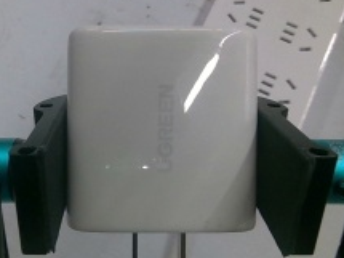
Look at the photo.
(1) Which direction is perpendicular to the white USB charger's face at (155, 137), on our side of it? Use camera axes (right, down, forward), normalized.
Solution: [0.11, 0.02, -0.99]
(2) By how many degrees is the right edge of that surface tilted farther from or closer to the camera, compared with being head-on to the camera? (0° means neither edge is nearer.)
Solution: 4 deg farther
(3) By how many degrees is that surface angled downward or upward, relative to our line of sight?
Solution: 3 deg down
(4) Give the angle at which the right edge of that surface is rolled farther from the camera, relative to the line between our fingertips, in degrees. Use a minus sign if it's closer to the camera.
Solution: -1
